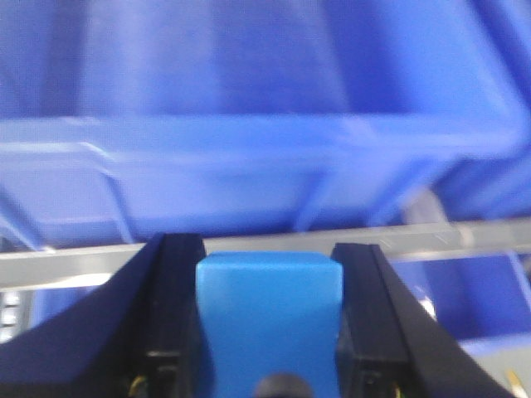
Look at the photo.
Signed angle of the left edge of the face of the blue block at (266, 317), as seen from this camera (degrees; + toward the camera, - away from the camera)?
4
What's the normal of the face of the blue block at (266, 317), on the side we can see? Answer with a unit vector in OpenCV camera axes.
(0.06, 0.06, -1.00)
